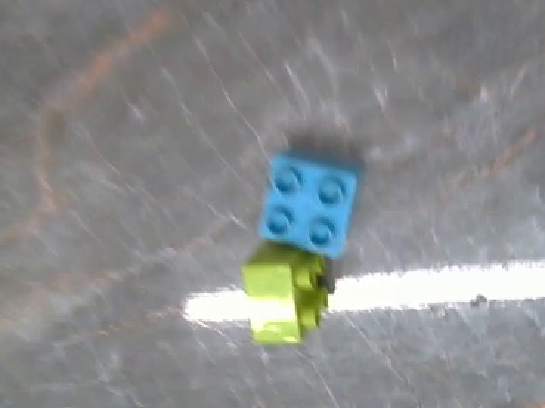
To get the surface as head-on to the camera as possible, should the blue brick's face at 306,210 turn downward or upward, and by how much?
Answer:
Turn it up by 13 degrees
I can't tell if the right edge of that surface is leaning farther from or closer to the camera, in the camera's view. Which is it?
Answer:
Closer
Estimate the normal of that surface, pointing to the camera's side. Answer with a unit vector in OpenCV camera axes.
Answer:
(-0.29, 0.21, -0.93)
